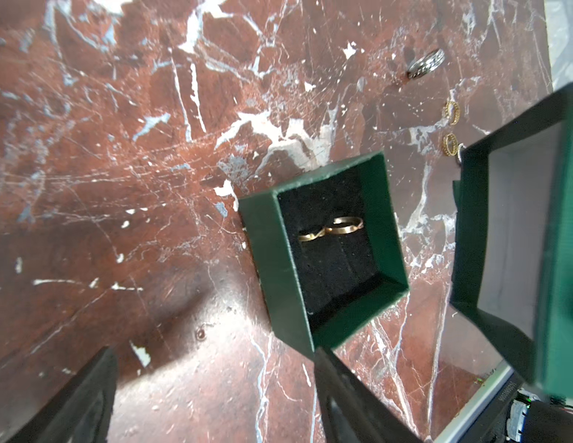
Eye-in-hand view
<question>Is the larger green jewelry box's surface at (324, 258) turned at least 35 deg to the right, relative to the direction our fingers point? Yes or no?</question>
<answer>No.</answer>
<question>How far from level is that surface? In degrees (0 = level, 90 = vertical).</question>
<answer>3 deg.</answer>
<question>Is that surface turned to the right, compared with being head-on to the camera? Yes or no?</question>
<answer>Yes.</answer>
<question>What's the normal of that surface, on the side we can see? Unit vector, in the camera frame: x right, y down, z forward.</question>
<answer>(0.60, -0.01, -0.80)</answer>
